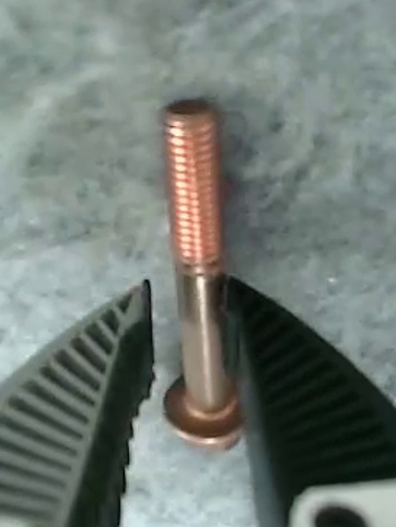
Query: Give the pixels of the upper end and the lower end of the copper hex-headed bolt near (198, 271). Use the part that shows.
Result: (193, 100) and (203, 449)
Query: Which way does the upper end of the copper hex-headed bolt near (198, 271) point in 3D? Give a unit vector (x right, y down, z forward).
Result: x=-0.02, y=-0.86, z=-0.51
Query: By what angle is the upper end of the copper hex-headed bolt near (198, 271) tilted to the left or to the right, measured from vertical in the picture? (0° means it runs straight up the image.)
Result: Left by 2 deg.
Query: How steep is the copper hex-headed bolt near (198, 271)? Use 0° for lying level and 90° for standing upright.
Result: 4 deg.
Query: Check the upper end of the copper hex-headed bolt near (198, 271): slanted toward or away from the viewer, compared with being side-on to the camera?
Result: Toward.
